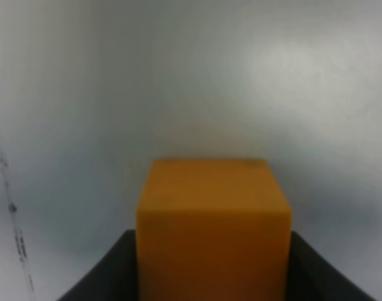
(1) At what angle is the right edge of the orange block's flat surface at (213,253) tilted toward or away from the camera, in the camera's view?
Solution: 4 degrees away
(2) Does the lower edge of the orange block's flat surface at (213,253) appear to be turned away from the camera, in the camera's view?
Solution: yes
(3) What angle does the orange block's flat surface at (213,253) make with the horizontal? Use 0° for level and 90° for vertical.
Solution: 10 degrees
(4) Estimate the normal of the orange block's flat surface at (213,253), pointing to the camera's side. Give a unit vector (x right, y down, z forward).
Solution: [0.01, 0.23, -0.97]
